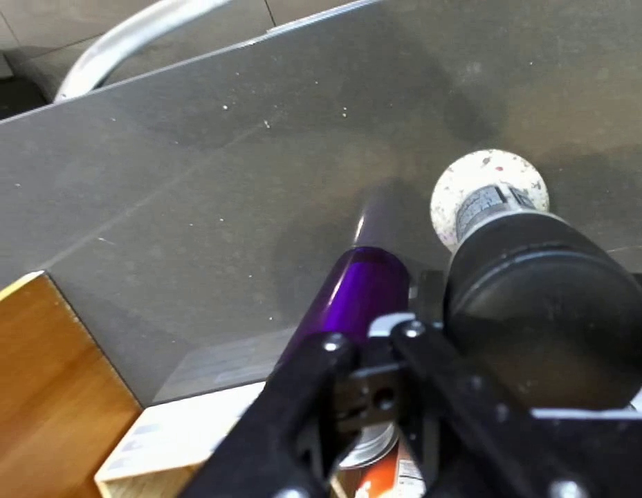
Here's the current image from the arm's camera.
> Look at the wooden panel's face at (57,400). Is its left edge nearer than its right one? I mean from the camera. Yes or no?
Yes.
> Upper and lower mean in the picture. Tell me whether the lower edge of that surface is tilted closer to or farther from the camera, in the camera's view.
Closer.
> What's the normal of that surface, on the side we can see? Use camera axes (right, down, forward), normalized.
[0.90, -0.24, -0.35]
